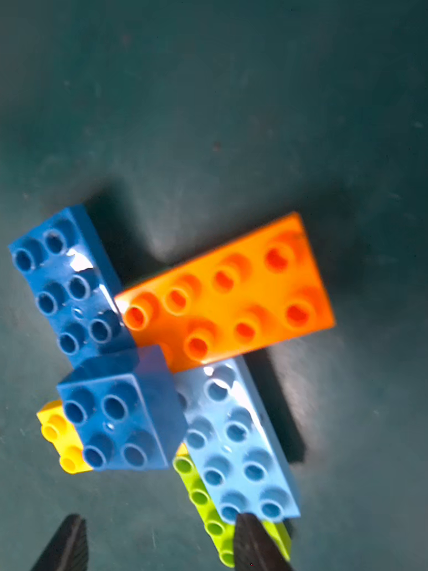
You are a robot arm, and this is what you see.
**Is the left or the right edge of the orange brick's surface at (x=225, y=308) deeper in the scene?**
The left edge

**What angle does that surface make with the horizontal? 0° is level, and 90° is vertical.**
3°

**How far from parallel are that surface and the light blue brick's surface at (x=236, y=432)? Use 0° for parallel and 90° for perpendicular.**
5°

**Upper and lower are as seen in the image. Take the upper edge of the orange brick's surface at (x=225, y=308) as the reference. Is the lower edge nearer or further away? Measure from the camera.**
Further away

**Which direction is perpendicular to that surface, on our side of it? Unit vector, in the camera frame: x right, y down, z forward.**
(-0.21, 0.23, -0.95)

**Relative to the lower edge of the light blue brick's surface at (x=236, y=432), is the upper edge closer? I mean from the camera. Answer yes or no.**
Yes

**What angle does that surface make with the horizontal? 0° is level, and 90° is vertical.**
3°

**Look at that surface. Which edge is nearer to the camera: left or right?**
The right edge

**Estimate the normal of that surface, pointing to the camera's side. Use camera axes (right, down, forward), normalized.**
(-0.14, 0.29, -0.95)

